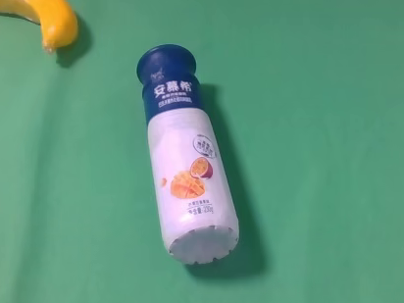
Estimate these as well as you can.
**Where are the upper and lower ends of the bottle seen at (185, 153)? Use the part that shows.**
(164, 45) and (206, 263)

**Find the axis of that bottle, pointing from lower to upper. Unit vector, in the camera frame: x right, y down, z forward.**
x=-0.17, y=-0.77, z=0.62

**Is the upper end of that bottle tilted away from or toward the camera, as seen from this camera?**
away

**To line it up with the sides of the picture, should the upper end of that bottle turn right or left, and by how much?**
turn it 11° right

